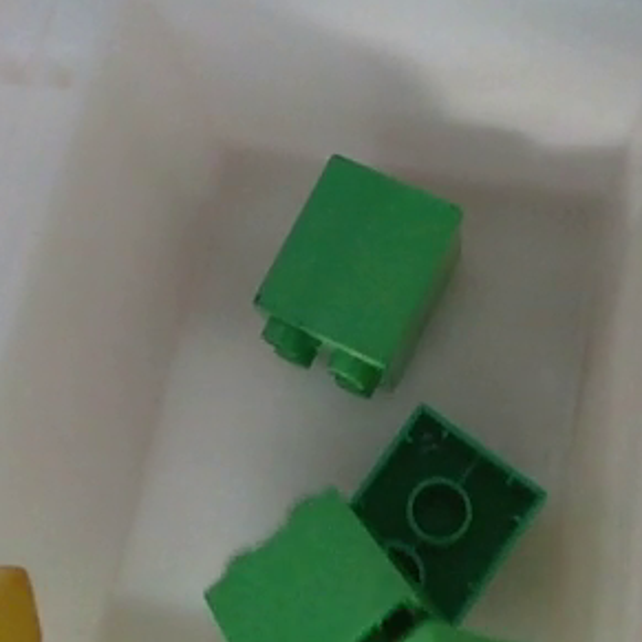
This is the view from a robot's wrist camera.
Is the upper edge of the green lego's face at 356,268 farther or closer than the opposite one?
farther
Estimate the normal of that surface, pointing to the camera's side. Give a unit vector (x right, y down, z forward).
[-0.13, -0.23, -0.97]
